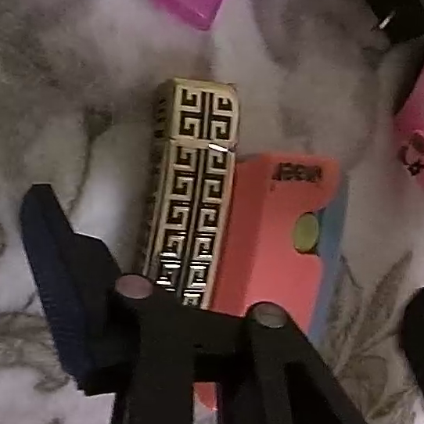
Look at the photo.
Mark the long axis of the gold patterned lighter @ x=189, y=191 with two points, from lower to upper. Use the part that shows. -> x=173, y=303 and x=196, y=78
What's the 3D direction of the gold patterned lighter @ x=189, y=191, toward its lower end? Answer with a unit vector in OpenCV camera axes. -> [-0.09, 0.99, 0.06]
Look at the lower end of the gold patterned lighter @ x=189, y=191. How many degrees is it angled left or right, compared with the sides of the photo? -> Left by 6 deg
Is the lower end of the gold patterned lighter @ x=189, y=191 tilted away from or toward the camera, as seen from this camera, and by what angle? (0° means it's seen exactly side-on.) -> Away from the camera by 1 deg
